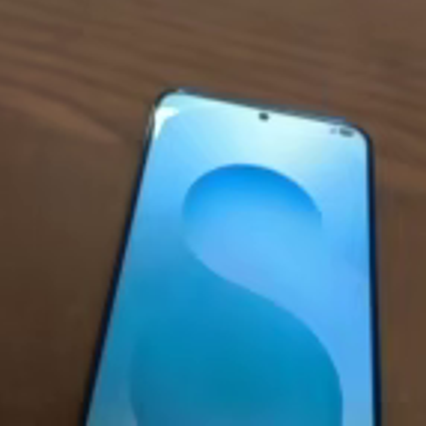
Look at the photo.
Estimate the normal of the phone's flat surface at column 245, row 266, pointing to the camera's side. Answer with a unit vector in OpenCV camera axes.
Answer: [0.17, -0.63, -0.76]
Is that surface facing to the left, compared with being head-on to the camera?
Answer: No
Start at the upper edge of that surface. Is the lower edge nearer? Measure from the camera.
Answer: Yes
